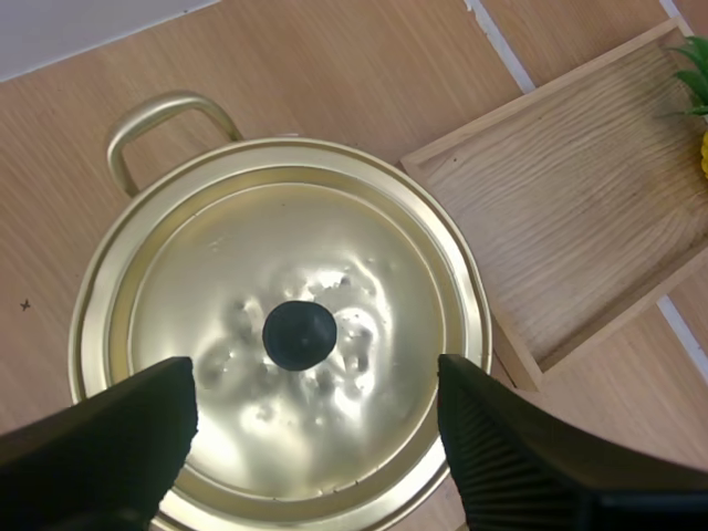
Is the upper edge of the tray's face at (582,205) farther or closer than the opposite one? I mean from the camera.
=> Farther
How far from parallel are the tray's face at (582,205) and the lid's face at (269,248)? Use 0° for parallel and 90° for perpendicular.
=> 1 degree
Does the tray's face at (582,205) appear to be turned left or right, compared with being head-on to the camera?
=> Right
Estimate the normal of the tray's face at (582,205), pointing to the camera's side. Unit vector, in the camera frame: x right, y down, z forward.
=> [0.19, -0.15, -0.97]
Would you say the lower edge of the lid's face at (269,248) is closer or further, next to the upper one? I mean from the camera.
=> Closer
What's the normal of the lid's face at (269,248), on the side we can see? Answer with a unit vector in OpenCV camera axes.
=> [0.17, -0.15, -0.97]
